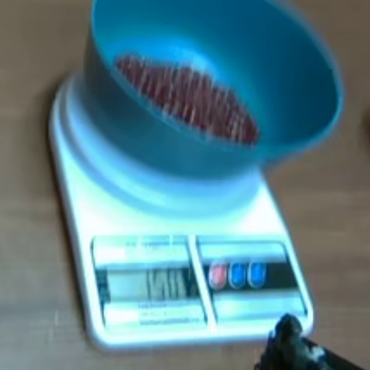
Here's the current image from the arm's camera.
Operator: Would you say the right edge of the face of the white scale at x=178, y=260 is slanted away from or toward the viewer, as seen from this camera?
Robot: away
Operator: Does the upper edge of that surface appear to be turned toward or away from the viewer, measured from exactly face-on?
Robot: away
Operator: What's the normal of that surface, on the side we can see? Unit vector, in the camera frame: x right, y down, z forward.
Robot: [0.48, -0.40, -0.78]
